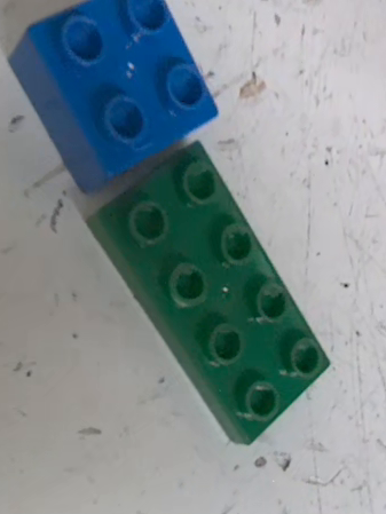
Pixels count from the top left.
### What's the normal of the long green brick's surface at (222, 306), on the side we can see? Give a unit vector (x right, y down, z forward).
(0.37, -0.11, -0.92)

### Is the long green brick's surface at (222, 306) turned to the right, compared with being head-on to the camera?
Yep

